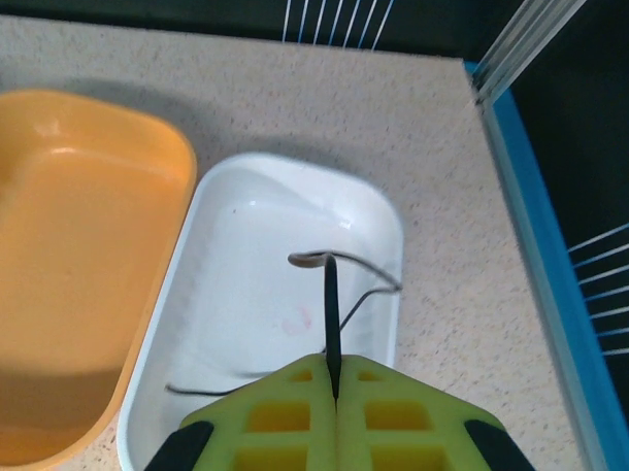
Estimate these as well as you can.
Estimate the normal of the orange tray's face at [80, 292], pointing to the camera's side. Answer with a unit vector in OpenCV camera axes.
(0.18, -0.36, -0.92)
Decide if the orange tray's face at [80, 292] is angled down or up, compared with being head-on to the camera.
Up.
